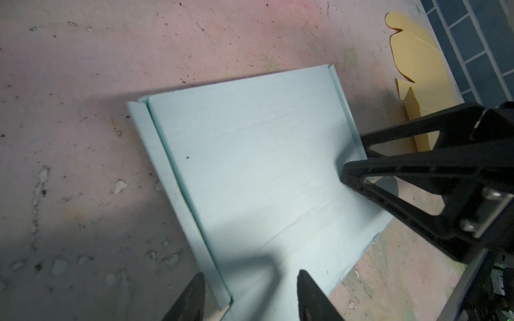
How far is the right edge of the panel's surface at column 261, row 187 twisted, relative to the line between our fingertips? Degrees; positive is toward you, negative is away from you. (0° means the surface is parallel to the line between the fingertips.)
-25
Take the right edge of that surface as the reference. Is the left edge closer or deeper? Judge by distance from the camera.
Closer
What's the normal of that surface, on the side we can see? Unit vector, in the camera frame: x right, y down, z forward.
(0.46, -0.25, -0.85)
